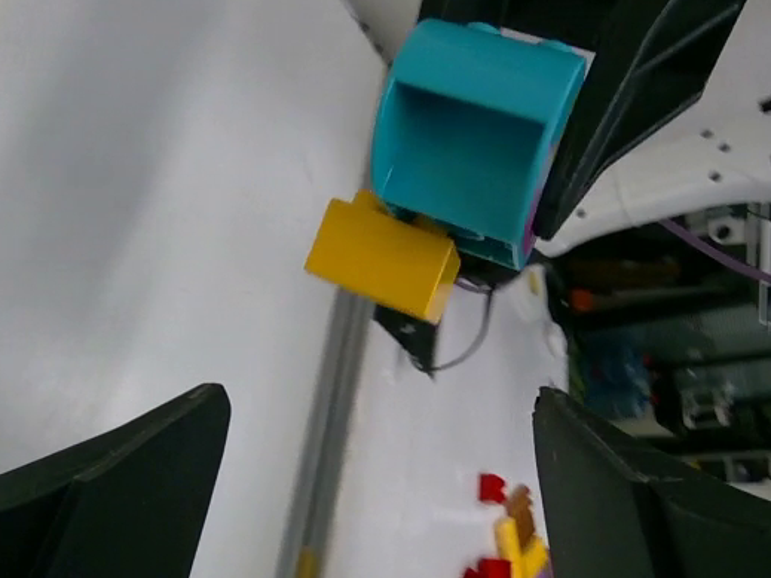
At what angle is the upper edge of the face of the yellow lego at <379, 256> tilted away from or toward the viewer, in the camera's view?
7° away from the viewer

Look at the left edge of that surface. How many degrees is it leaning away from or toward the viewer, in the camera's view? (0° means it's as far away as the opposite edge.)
12° away from the viewer

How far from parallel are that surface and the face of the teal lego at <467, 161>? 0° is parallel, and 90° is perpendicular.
21°

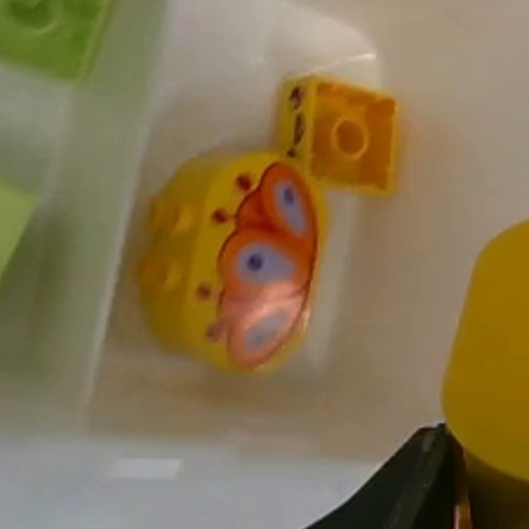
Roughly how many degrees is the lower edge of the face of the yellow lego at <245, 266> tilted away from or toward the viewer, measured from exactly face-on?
3° away from the viewer

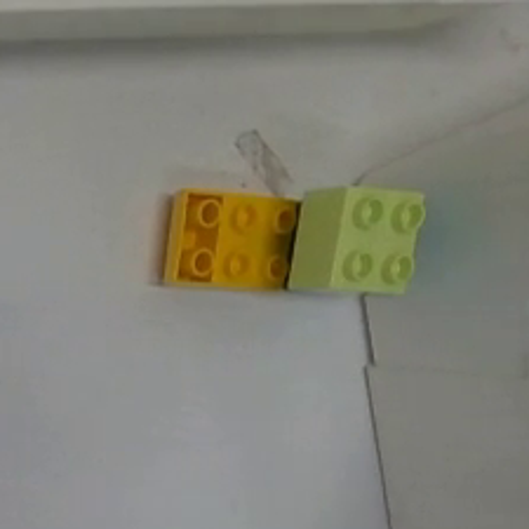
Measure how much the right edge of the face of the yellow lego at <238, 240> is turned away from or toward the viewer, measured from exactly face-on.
32° away from the viewer

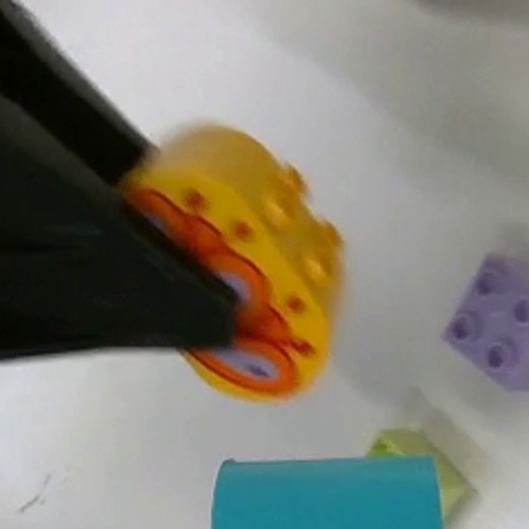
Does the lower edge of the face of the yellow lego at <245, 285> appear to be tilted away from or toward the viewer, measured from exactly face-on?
away from the viewer

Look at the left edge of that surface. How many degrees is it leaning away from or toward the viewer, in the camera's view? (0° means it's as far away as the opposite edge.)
16° away from the viewer

